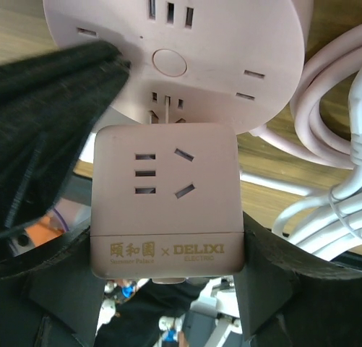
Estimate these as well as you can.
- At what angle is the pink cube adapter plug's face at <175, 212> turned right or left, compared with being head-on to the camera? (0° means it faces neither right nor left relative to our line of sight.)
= right by 1°
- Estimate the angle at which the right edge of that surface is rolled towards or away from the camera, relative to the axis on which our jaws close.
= away from the camera by 3°
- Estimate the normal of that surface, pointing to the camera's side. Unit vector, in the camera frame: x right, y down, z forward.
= (0.04, -0.19, -0.98)
